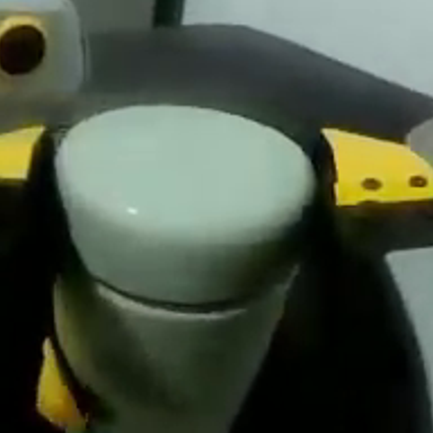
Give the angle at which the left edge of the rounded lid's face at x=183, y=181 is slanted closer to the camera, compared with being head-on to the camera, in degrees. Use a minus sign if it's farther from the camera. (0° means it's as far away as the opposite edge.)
3
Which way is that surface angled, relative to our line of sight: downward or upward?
Upward.
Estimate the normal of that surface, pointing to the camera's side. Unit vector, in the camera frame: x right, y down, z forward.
(0.06, -0.73, -0.68)
